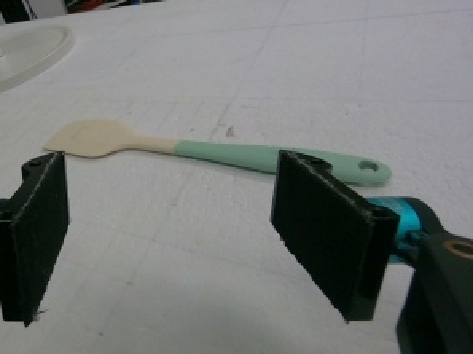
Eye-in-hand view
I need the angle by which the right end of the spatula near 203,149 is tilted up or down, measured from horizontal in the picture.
Down by 7°.
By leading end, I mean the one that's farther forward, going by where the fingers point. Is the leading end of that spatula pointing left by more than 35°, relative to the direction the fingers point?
Yep.
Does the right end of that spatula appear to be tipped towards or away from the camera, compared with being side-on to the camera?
Towards the camera.
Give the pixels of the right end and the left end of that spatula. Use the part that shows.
391,172 and 45,131
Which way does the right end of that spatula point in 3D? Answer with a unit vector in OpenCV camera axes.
[0.93, 0.15, -0.32]
